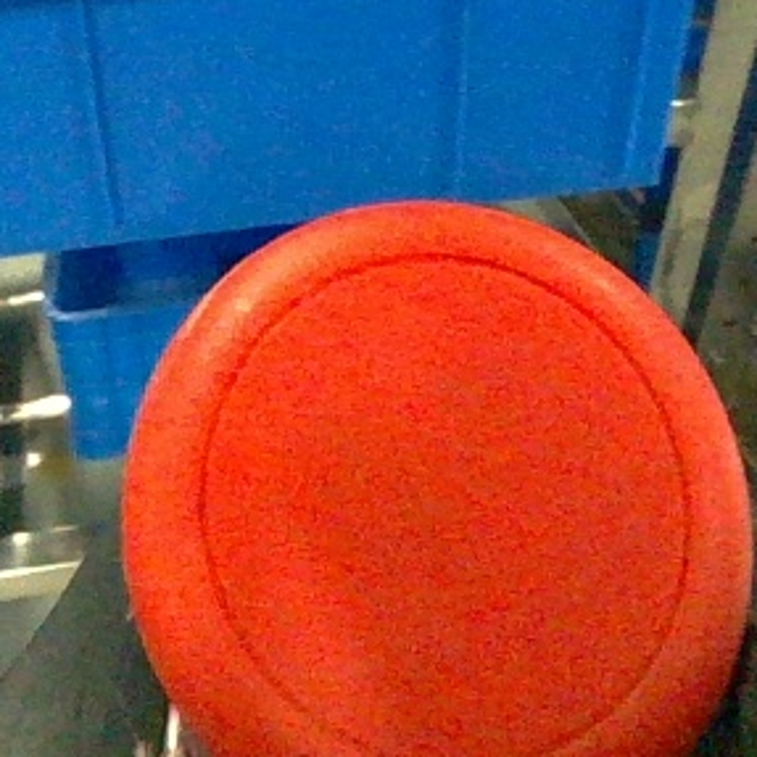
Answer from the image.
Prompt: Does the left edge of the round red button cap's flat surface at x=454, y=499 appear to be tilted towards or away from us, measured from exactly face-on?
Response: towards

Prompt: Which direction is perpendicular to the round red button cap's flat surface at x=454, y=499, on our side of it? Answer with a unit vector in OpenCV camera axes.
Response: [0.13, 0.01, -0.99]

